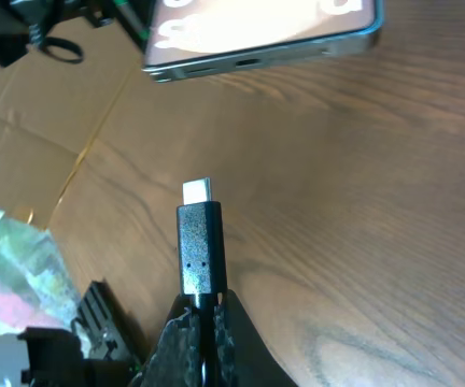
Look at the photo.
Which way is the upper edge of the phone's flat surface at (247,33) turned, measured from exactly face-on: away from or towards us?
away from us
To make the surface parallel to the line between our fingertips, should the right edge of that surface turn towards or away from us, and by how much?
turn it away from us by 22°
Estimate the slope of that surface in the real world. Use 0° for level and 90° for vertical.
23°
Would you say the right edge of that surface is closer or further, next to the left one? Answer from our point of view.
closer
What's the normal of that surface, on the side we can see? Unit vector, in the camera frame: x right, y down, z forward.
x=-0.29, y=-0.29, z=-0.91
